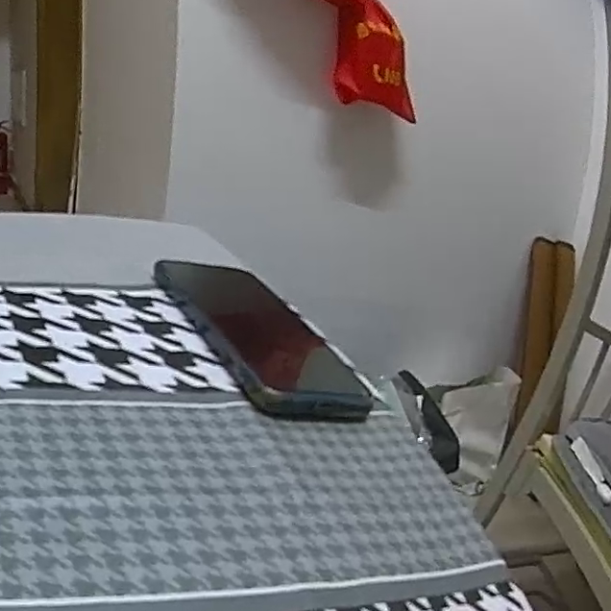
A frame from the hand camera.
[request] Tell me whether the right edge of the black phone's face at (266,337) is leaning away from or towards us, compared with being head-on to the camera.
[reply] Away.
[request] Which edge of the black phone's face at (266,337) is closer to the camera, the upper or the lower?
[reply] Lower.
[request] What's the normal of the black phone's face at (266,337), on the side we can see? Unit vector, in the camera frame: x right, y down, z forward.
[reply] (0.30, -0.90, -0.32)
